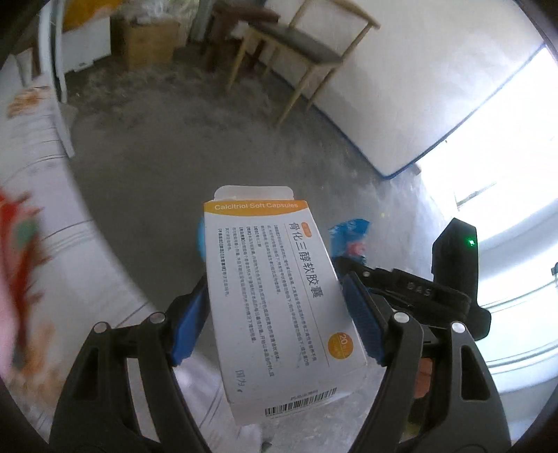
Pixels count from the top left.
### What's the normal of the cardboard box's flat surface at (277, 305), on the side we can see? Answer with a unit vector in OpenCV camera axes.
(0.20, -0.59, -0.78)

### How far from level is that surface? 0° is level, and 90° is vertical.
18 deg

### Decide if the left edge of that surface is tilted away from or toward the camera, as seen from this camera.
Toward

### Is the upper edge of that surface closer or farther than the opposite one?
Farther

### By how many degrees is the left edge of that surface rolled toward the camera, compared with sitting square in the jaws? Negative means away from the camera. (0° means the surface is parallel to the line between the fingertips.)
11

